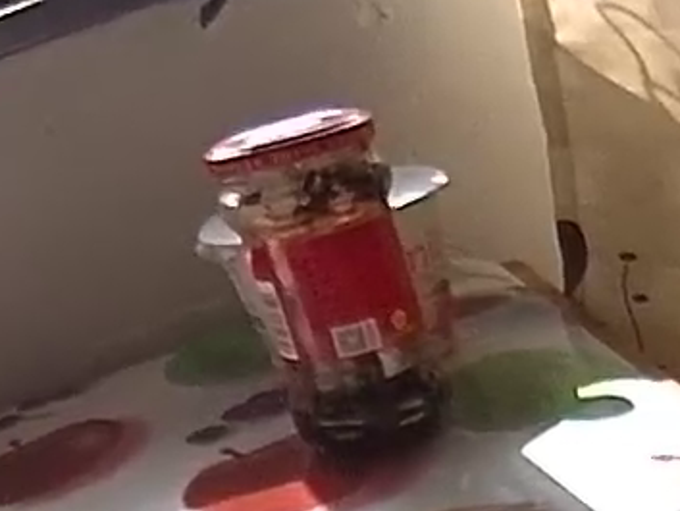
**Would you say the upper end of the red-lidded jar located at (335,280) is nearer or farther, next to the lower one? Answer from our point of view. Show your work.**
Ends: upper (285,117); lower (382,446)
Axis, lower to upper (right, down, forward): (-0.25, -0.94, -0.24)
Result: nearer

